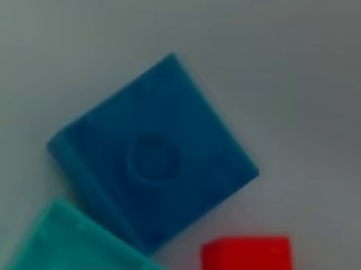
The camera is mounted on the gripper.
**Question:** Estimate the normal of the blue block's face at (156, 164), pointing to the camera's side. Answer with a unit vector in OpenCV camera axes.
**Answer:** x=0.39, y=-0.22, z=-0.89

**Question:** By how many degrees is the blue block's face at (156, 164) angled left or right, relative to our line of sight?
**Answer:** right by 22°

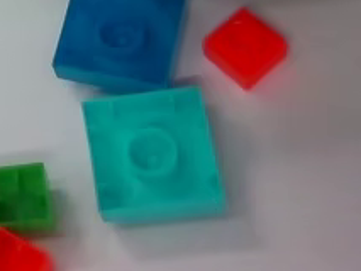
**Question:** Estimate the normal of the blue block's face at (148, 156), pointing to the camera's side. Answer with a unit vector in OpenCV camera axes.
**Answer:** x=-0.08, y=-0.35, z=-0.93

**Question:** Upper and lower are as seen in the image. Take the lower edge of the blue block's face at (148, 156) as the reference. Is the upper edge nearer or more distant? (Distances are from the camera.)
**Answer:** more distant

